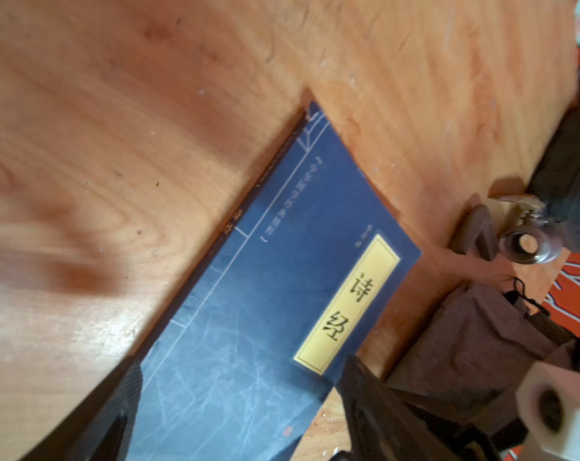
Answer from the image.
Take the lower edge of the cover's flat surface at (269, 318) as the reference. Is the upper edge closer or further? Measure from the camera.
Closer.
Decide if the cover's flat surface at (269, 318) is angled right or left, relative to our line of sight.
Right.
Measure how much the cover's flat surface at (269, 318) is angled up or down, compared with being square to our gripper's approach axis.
11° up.
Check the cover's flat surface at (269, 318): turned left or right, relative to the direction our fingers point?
Right.
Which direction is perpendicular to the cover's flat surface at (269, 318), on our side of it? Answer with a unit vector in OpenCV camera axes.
x=0.56, y=0.27, z=-0.78
